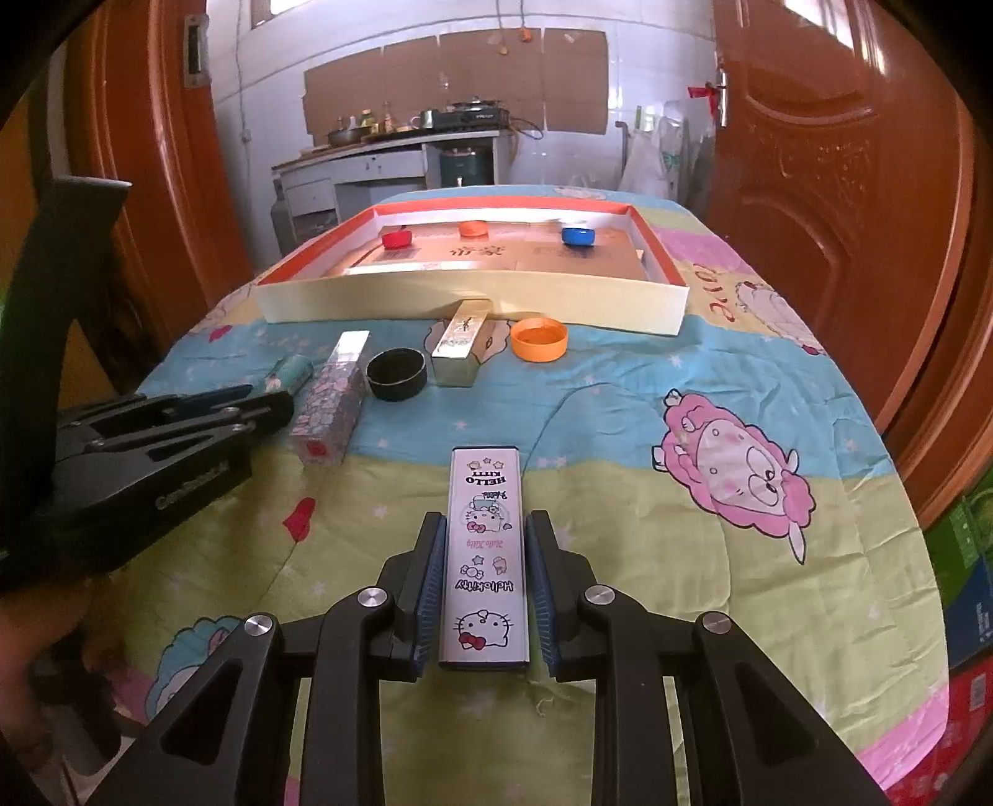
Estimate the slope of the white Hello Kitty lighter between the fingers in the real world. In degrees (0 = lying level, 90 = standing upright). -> 4°
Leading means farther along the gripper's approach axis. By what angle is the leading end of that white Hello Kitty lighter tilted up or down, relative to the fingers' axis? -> up by 34°
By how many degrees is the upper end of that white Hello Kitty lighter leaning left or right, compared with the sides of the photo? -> left by 1°
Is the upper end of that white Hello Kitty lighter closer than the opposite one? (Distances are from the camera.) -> nope
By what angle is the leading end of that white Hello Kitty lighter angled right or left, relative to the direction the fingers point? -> left by 1°
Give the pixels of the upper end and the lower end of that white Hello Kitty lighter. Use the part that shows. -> <482, 446> and <484, 668>
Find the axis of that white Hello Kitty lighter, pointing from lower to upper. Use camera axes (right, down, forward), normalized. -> x=-0.03, y=-0.71, z=0.70
